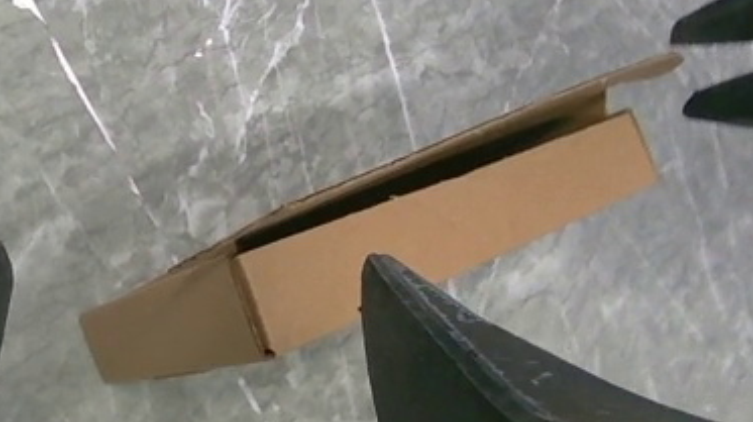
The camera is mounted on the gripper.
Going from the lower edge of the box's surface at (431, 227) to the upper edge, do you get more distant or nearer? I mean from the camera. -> more distant
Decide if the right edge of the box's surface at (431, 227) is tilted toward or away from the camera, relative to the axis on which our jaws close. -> away
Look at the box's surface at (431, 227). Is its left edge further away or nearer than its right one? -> nearer
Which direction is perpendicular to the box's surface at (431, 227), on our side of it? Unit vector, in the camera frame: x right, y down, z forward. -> (0.62, -0.21, -0.76)
